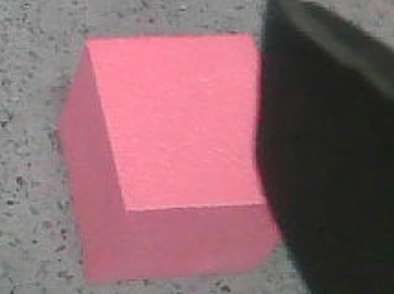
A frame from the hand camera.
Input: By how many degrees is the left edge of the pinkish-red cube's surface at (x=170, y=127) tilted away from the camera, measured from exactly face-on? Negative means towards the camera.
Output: -16
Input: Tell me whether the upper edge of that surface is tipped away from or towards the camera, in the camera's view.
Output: Away.
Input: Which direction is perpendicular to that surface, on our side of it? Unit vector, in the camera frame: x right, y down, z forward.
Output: (0.27, -0.45, -0.85)
